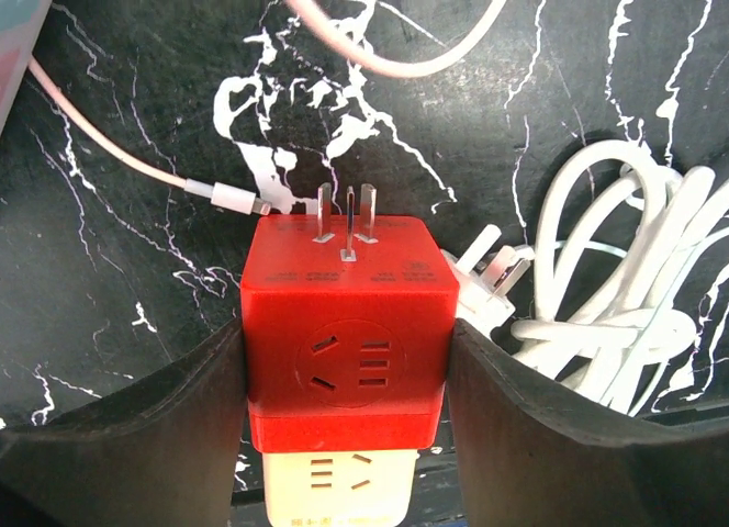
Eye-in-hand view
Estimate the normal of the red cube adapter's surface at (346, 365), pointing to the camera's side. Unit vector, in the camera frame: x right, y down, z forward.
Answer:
[0.09, 0.44, -0.89]
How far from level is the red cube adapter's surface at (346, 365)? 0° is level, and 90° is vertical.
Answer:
7 degrees
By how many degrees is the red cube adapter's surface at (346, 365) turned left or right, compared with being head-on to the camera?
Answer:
5 degrees right
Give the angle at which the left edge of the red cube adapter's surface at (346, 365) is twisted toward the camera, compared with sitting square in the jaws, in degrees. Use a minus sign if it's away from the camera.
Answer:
4
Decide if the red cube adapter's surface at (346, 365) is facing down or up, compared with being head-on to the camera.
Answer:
down
